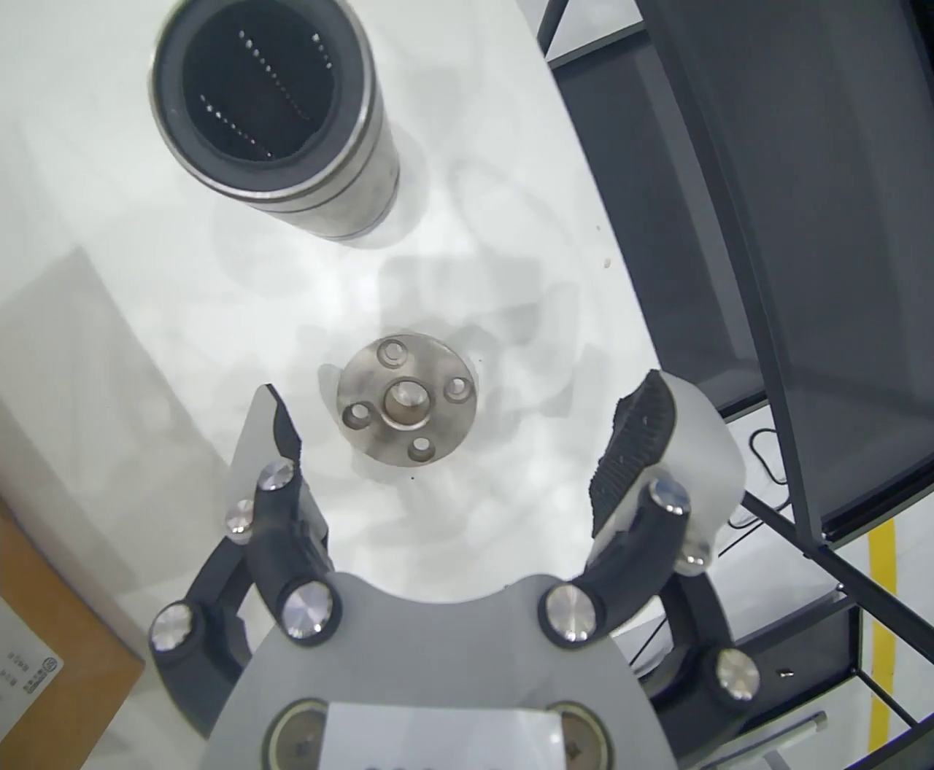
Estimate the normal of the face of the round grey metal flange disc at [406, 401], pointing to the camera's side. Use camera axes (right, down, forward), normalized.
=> x=0.07, y=0.25, z=-0.97
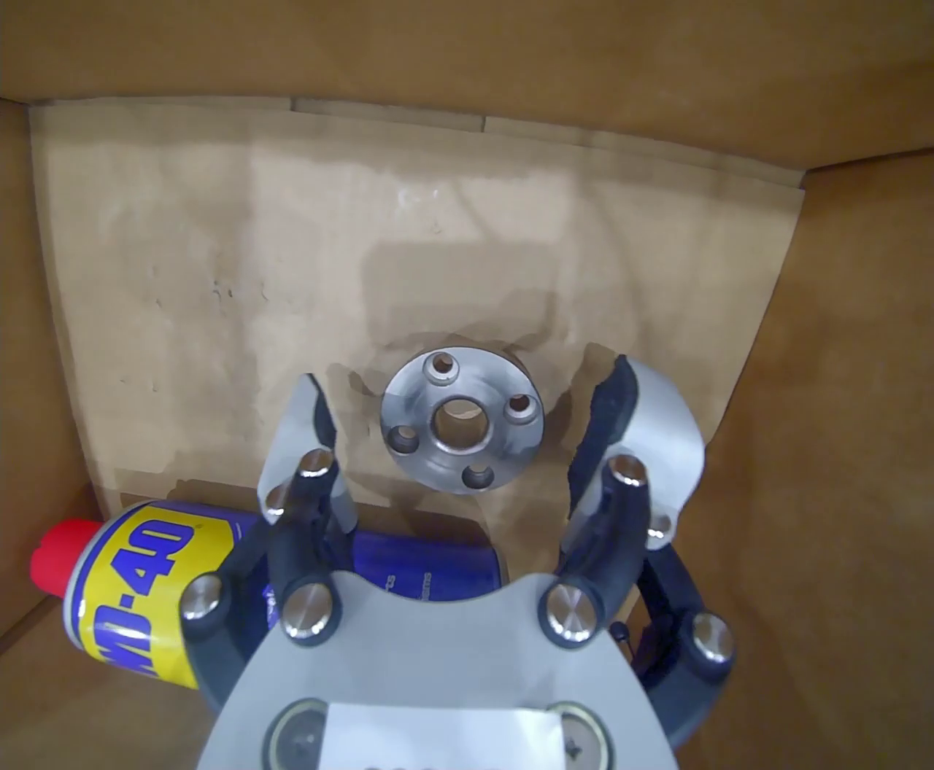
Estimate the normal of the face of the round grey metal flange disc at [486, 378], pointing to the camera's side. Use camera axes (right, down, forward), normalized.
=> x=-0.05, y=0.27, z=-0.96
